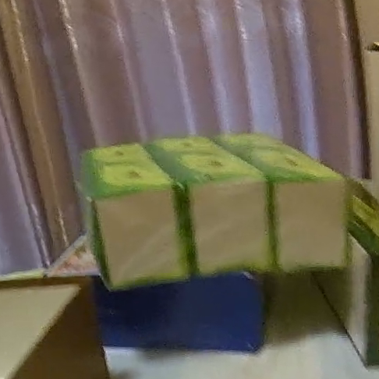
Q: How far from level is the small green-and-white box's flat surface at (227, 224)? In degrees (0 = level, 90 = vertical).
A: 89 degrees
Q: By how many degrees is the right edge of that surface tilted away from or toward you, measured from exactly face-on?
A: 14 degrees away
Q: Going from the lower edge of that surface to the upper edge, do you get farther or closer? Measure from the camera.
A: closer
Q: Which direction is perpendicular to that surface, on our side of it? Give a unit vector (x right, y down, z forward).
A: (0.18, 0.23, -0.96)
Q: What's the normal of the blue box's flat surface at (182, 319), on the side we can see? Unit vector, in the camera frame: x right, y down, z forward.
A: (-0.14, 0.28, -0.95)
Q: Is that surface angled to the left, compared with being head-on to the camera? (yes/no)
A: yes
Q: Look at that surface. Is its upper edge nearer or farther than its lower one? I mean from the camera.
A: nearer
